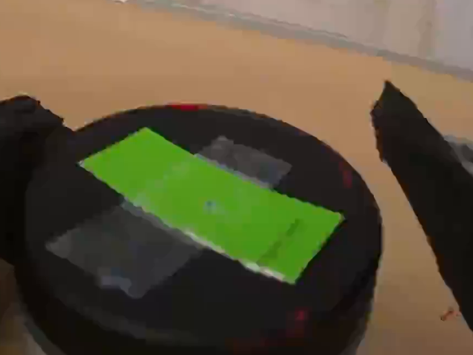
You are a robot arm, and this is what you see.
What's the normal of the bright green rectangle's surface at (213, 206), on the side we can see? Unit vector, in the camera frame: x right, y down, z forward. [0.10, -0.75, -0.65]
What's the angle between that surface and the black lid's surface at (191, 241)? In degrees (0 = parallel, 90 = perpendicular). 2 degrees.
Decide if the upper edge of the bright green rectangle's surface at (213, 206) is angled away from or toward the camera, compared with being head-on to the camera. Away.
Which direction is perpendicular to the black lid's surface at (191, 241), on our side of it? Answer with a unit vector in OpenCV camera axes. [0.10, -0.74, -0.67]
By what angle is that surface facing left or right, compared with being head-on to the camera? Right by 4 degrees.
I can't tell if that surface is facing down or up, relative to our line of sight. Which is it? Up.
